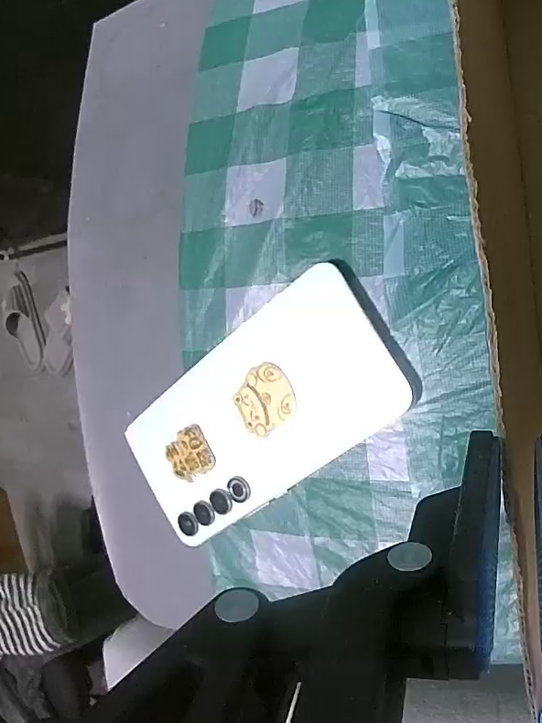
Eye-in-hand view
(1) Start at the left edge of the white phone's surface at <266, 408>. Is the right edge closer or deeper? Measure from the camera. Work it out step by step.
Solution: Normal (right, down, forward): (-0.51, 0.04, -0.86)
Result: Closer.
